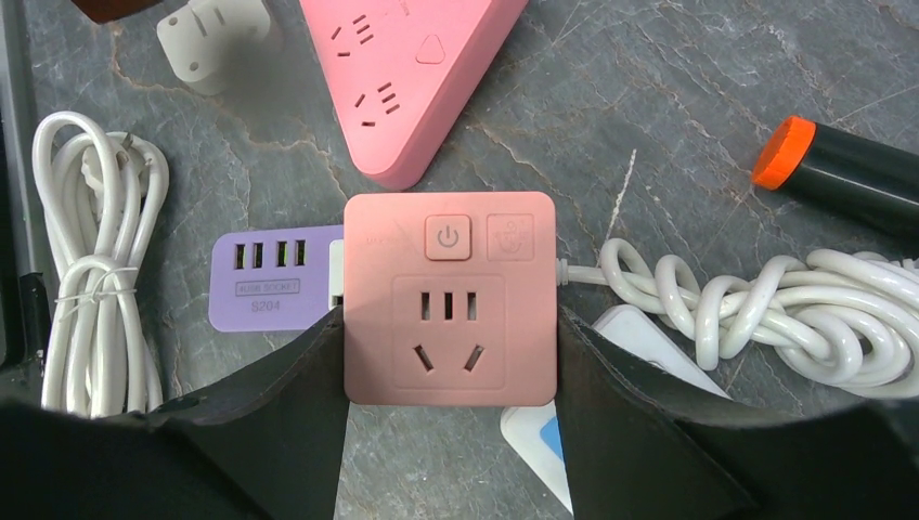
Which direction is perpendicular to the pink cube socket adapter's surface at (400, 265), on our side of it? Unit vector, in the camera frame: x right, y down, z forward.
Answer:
x=-0.03, y=-0.07, z=-1.00
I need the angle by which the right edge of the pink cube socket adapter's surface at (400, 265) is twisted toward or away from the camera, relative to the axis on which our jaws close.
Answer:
toward the camera by 2 deg
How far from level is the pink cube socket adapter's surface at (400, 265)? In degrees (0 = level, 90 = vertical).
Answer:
9 deg
